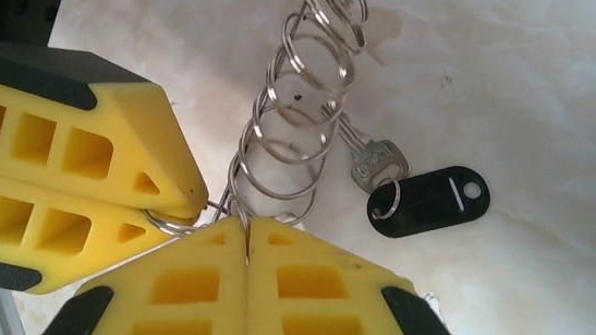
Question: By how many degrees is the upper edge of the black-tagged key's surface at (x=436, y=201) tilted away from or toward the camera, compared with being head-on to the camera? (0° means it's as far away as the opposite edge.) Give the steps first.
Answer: Normal (right, down, forward): (-0.33, -0.17, -0.93)
Result: Away from the camera by 6°.

